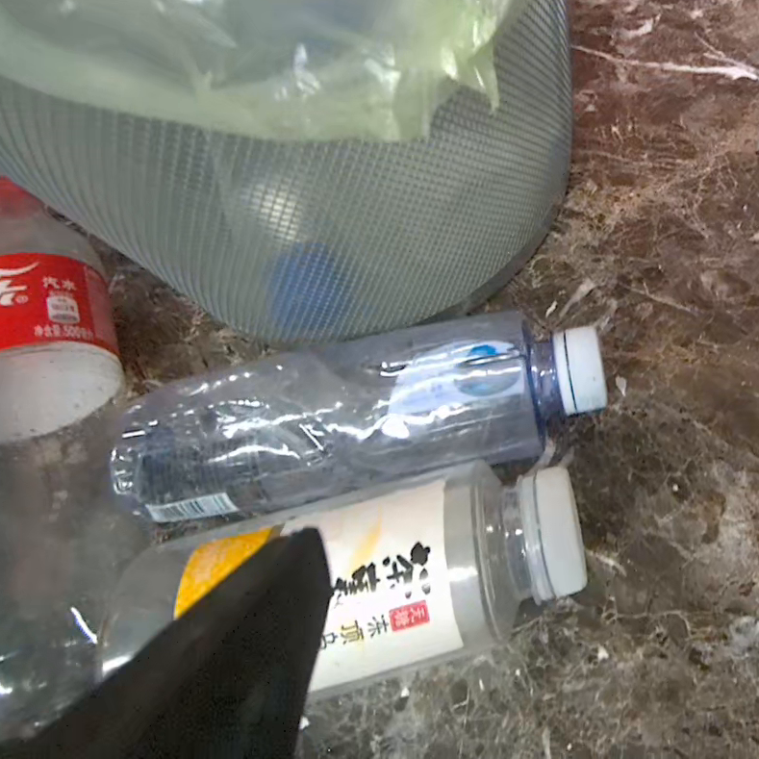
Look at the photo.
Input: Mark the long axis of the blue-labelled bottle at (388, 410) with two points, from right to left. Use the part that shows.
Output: (601, 363) and (111, 471)
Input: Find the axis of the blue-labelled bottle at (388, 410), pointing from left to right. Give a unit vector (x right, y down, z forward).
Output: [0.95, -0.15, -0.28]
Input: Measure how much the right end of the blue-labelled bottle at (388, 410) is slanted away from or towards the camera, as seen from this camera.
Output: Towards the camera by 18 deg
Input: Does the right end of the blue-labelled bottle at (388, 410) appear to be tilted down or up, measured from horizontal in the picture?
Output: Up
